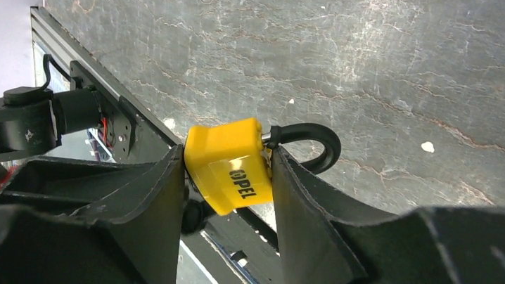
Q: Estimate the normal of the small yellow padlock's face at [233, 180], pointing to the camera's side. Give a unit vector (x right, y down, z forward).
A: (0.04, 0.64, -0.77)
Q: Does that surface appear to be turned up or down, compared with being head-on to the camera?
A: Down.
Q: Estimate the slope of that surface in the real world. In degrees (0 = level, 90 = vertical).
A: 44 deg.
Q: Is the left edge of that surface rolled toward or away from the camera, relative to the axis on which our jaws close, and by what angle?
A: 1 deg away.
